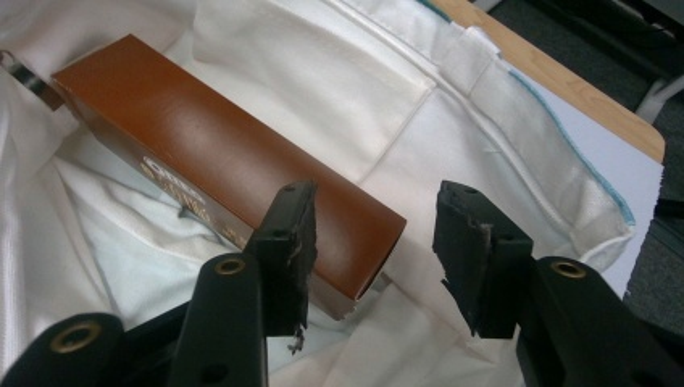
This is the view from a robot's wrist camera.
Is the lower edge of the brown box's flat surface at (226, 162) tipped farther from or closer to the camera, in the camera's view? Closer to the camera
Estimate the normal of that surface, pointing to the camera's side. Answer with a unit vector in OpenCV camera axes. (0.16, -0.44, -0.88)
